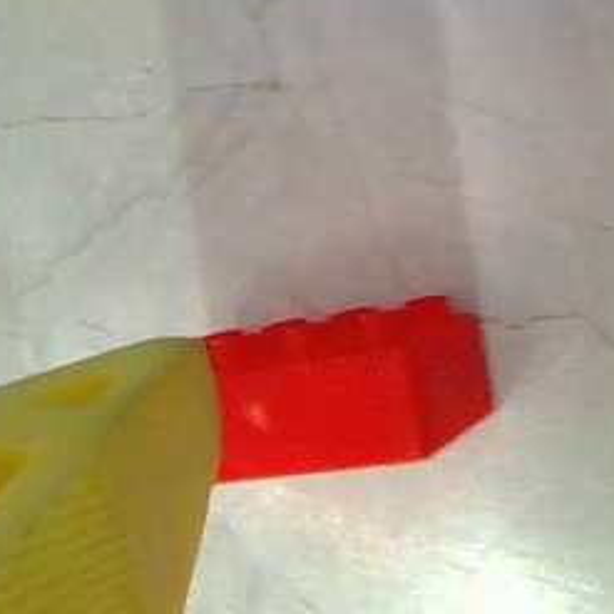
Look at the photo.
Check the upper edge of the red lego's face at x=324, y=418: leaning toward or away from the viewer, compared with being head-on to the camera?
Toward
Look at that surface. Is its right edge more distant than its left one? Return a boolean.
False
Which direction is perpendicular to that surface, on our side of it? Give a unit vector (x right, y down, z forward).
x=-0.50, y=0.15, z=-0.85
